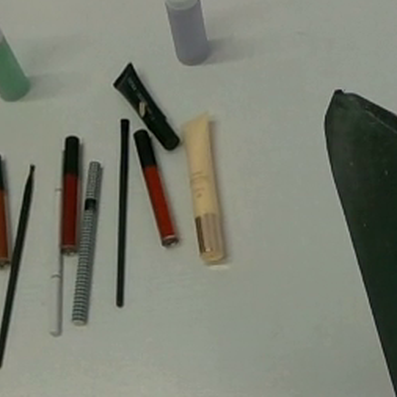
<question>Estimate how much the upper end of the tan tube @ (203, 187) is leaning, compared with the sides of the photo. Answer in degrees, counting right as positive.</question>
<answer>-7</answer>
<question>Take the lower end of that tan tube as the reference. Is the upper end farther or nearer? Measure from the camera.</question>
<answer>farther</answer>
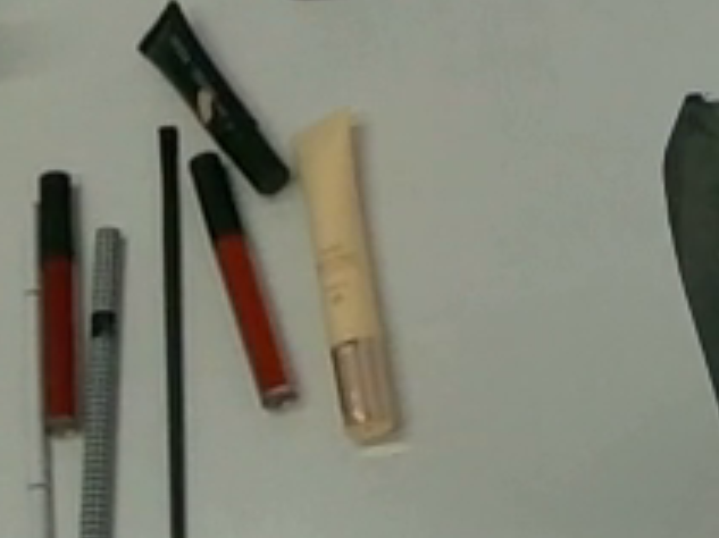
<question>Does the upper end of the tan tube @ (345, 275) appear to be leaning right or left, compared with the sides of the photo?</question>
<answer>left</answer>
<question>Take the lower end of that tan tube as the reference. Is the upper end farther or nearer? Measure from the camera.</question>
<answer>farther</answer>
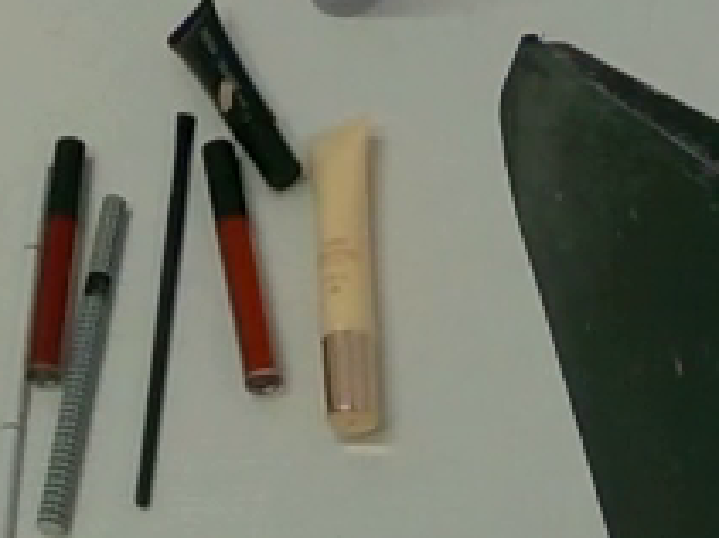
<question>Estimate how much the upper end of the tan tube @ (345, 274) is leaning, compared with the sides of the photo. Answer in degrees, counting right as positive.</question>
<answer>-4</answer>
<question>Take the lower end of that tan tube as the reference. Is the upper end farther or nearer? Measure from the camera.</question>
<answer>farther</answer>
